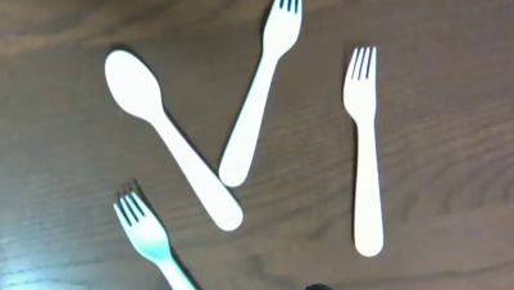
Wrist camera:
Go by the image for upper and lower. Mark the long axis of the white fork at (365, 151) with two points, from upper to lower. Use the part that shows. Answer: (358, 48) and (371, 255)
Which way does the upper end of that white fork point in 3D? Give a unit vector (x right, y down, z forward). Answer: [-0.07, -1.00, -0.01]
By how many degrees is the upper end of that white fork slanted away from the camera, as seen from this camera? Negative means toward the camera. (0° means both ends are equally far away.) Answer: -2
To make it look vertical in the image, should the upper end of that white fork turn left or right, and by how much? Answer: turn it 3 degrees right
